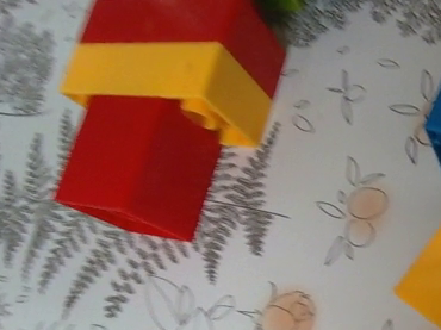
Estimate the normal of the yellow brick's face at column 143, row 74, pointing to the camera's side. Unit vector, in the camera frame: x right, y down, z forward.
x=-0.58, y=-0.41, z=-0.71

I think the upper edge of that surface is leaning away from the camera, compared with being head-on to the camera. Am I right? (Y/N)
Y

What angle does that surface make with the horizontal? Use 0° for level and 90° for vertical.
1 degree

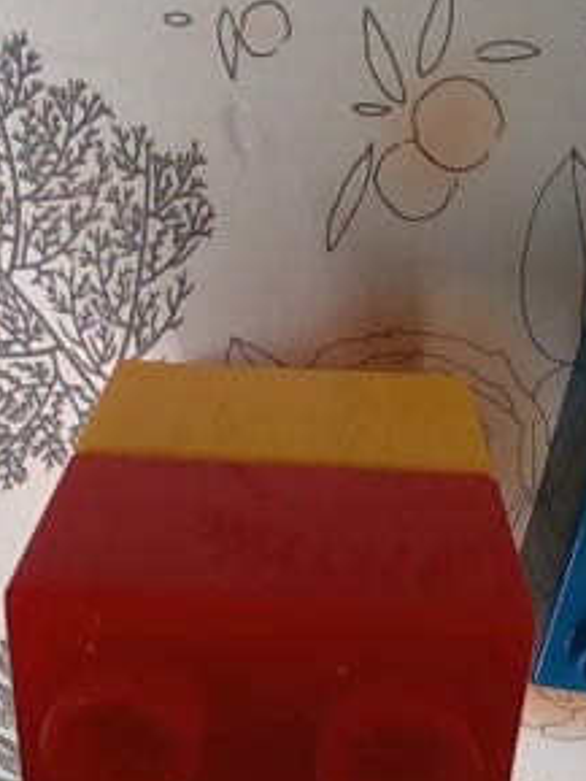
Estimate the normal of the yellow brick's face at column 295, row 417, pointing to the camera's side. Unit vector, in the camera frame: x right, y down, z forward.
x=0.04, y=-0.92, z=-0.38

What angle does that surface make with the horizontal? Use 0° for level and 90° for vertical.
90 degrees

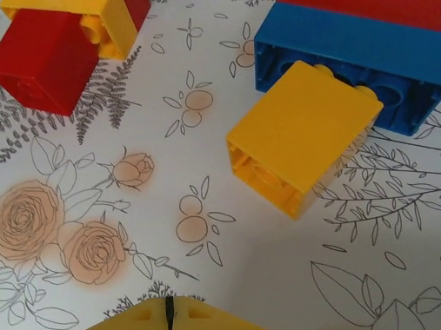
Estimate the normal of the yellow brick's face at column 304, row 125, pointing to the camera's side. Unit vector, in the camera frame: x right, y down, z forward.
x=-0.12, y=-0.42, z=-0.90

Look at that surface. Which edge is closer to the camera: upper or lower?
The lower edge

